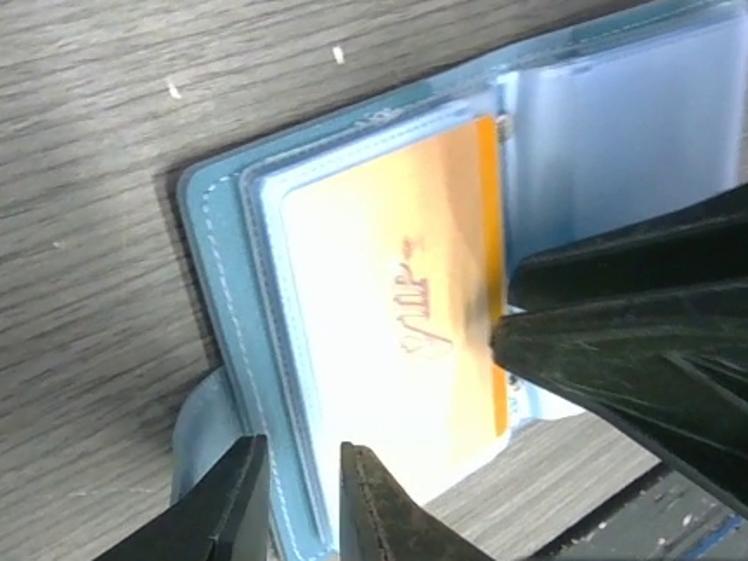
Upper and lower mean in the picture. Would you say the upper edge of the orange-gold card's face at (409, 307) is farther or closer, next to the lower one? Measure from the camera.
closer
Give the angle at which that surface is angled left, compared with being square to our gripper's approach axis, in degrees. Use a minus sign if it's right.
-37
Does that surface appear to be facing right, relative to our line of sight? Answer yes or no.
yes
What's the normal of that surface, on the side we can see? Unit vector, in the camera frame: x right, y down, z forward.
[0.62, 0.24, -0.75]
